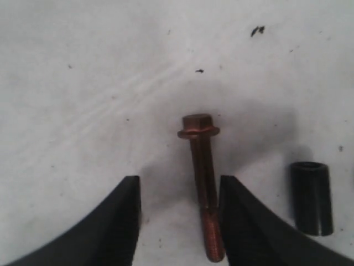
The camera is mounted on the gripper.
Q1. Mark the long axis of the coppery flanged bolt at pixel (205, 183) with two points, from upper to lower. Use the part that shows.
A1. (196, 114) and (214, 262)

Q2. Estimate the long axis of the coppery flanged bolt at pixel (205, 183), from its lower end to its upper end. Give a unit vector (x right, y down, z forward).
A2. x=-0.13, y=-0.98, z=-0.14

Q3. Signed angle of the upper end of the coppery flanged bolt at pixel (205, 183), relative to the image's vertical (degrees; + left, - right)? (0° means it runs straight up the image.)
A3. 7

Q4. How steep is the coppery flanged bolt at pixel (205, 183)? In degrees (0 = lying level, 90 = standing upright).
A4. 2 deg

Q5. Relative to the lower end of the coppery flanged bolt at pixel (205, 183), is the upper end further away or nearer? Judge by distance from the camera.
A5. nearer

